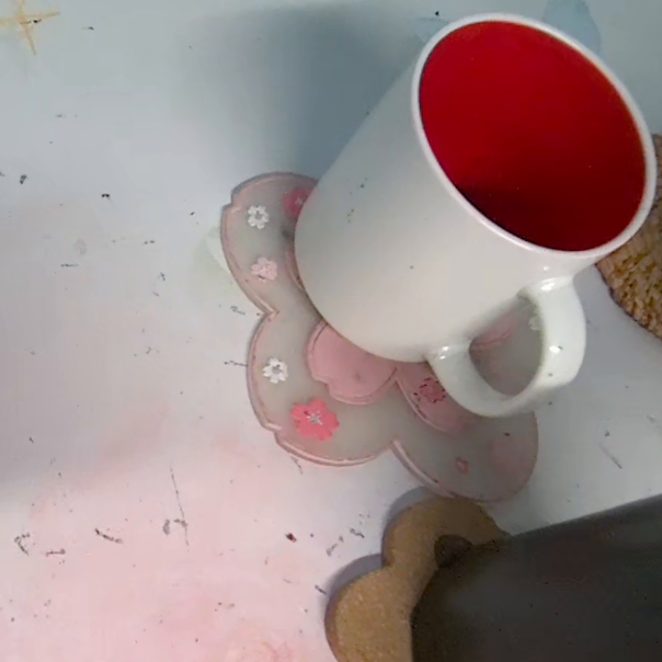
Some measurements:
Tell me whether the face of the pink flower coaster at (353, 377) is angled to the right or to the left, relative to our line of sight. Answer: right
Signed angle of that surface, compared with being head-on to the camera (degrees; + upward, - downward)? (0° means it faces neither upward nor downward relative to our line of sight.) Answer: 24
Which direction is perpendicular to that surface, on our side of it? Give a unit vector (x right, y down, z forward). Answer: x=0.48, y=-0.40, z=-0.78
